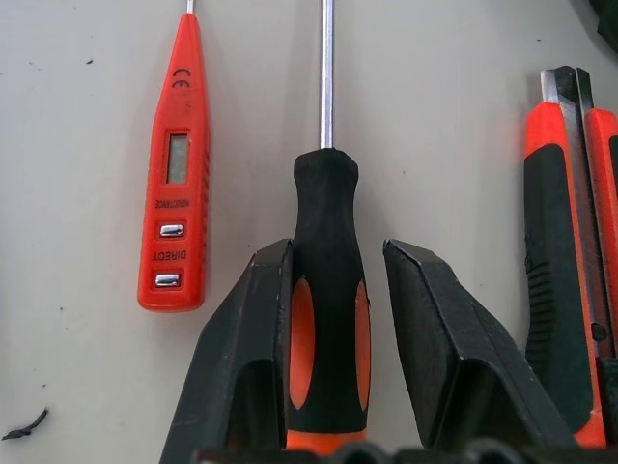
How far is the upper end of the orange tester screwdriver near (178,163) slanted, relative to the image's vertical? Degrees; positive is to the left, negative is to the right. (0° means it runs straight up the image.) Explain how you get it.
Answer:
Ends: upper (191,0); lower (168,311)
Result: -4
